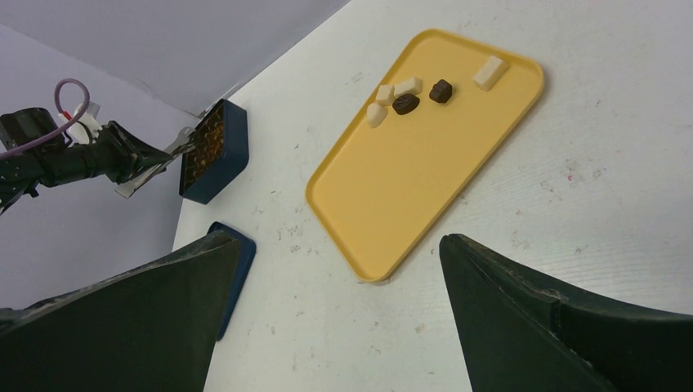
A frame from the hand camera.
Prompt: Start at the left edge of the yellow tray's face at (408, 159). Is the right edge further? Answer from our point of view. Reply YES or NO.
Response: NO

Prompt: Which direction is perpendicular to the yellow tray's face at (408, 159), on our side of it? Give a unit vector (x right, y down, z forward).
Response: x=-0.67, y=-0.32, z=-0.67

